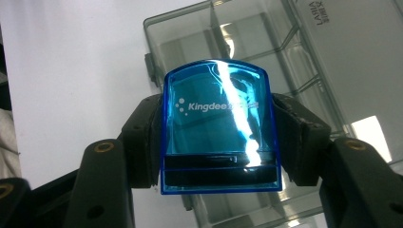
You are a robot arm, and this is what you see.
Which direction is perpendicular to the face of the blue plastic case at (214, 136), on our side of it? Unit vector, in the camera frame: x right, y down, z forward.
[-0.02, -0.20, -0.98]
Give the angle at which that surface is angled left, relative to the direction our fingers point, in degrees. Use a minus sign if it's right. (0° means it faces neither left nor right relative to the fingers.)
2
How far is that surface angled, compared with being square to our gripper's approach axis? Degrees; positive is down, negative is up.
-29
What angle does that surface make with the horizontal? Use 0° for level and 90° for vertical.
3 deg.
